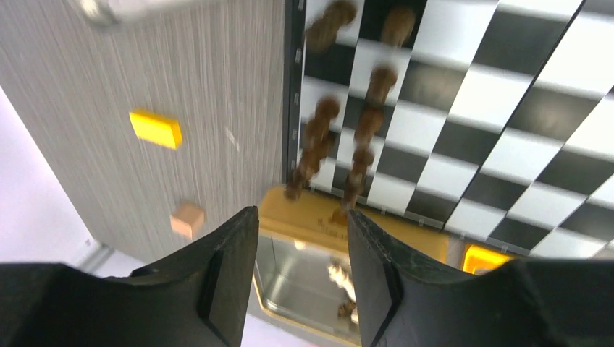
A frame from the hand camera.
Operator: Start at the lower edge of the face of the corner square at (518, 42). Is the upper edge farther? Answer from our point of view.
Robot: no
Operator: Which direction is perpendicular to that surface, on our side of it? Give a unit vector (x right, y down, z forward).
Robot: [-0.36, 0.63, -0.69]
